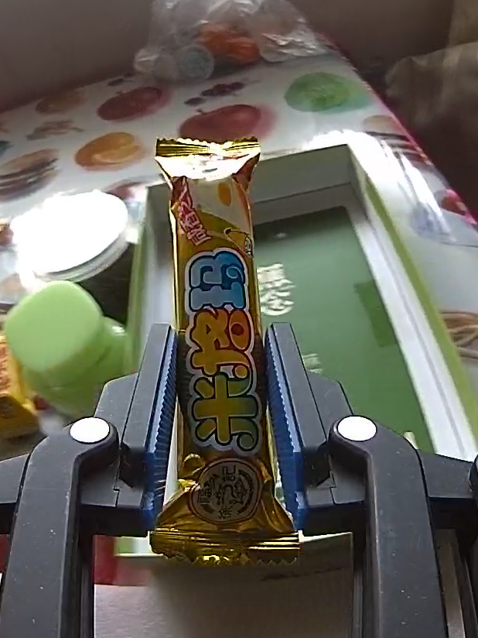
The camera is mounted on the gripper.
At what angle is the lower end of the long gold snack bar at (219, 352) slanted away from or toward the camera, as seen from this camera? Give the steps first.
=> Ends: lower (228, 566); upper (210, 135)
Axis, upper to lower (right, down, forward): (0.06, 0.93, -0.36)
Result: Toward by 22°.
